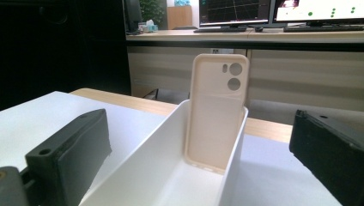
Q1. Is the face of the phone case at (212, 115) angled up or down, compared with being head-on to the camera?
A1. Down

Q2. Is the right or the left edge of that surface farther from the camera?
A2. The left edge

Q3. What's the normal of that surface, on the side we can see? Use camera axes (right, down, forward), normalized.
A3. x=-0.40, y=0.09, z=-0.91

